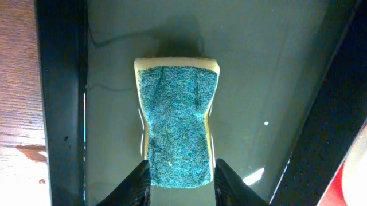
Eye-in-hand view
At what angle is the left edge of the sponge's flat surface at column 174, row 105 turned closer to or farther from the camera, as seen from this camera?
3° farther from the camera.
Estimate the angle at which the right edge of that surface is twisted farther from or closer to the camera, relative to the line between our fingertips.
0°.
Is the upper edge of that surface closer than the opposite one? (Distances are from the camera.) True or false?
True.
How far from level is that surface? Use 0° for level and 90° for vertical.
3°.
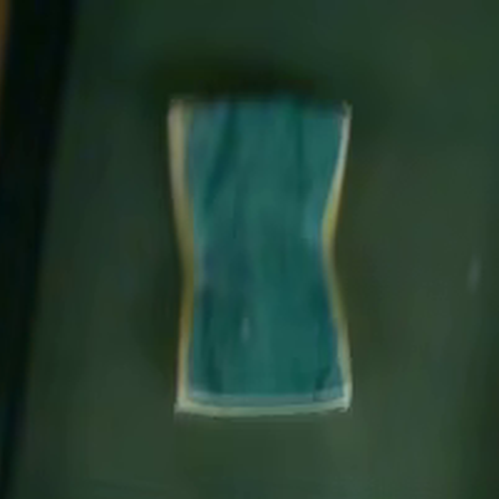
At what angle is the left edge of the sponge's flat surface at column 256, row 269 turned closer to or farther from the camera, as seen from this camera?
0°.
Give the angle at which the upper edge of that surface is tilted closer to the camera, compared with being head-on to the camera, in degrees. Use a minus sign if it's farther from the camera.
-5
